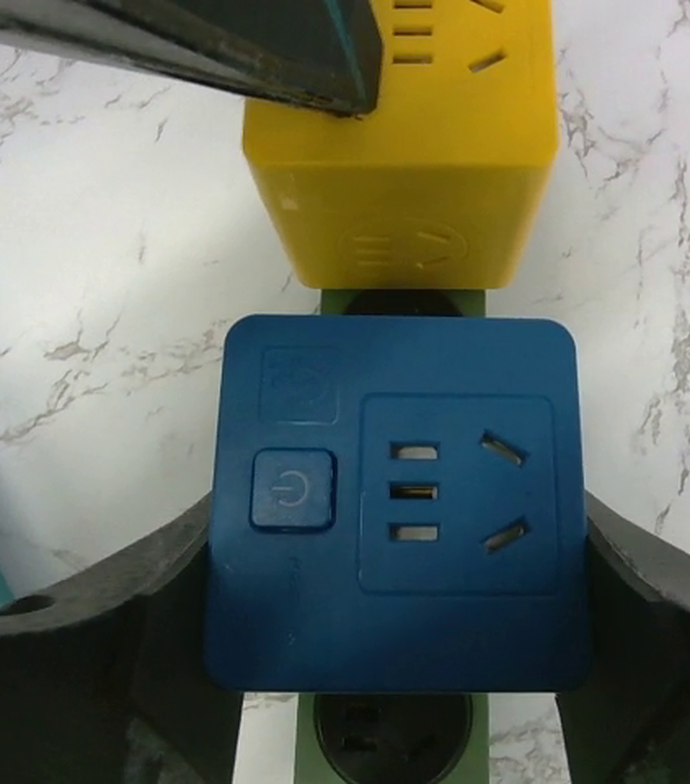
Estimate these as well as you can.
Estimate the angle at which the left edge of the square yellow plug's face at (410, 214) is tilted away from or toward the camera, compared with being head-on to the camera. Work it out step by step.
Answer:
Normal (right, down, forward): (-0.04, 0.94, -0.34)
Result: Away by 1 deg
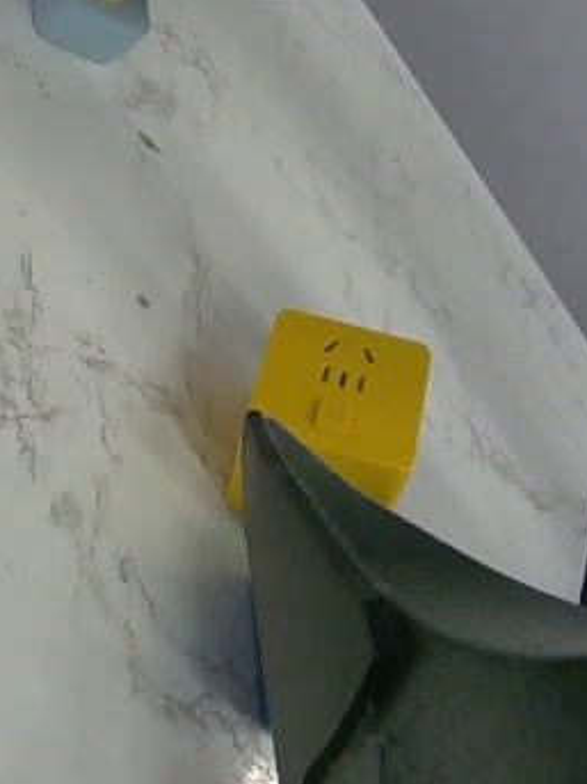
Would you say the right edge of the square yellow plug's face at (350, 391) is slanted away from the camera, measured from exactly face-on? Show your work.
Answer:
Normal (right, down, forward): (0.15, -0.60, -0.79)
Result: Yes
